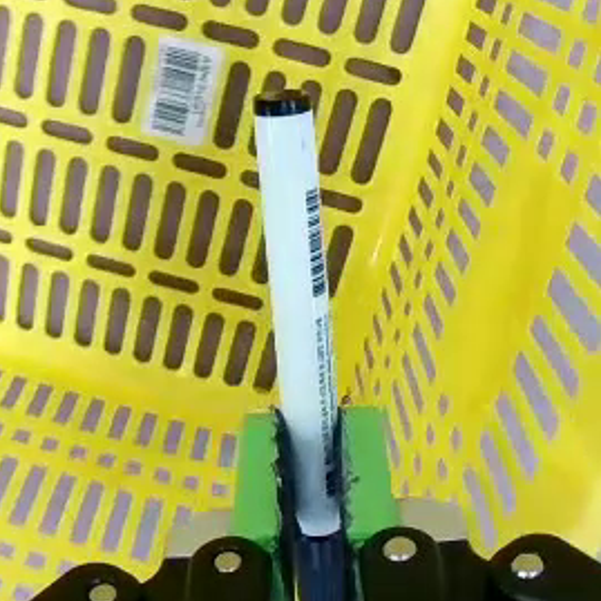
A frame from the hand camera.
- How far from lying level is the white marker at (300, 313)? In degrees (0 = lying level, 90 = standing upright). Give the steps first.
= Ends: upper (282, 90); lower (317, 537)
Axis, lower to upper (right, down, forward): (-0.07, -0.92, -0.38)
Up: (-0.02, 0.48, -0.88)
Result: 6 degrees
